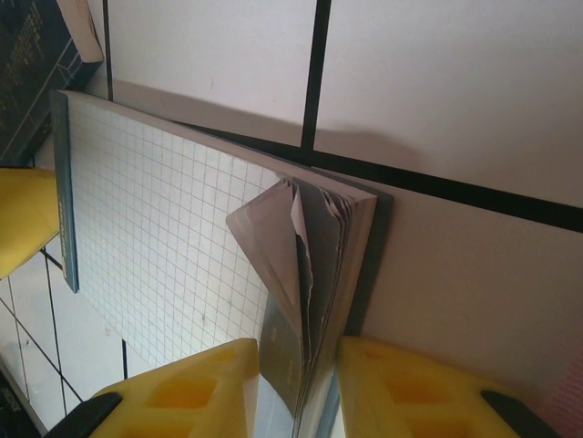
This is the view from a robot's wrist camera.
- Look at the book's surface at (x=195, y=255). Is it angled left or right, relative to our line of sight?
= left
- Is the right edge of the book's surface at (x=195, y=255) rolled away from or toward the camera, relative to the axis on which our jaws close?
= toward the camera
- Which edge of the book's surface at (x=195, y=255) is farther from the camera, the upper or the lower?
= the lower edge
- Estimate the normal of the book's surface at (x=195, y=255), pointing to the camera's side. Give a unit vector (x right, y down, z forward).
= (-0.62, 0.17, -0.76)
